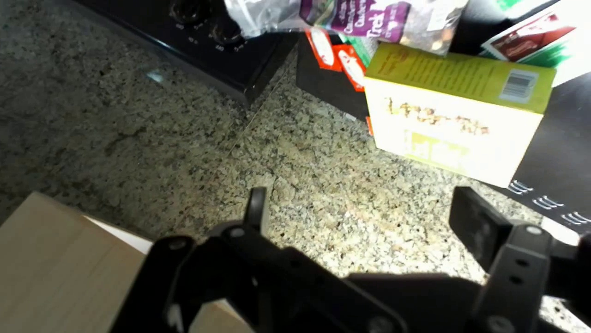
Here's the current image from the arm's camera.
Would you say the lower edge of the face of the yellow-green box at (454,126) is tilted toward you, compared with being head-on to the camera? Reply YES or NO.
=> NO
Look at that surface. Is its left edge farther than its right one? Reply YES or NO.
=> YES
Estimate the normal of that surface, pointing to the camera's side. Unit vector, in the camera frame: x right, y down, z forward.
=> [-0.50, 0.81, -0.30]
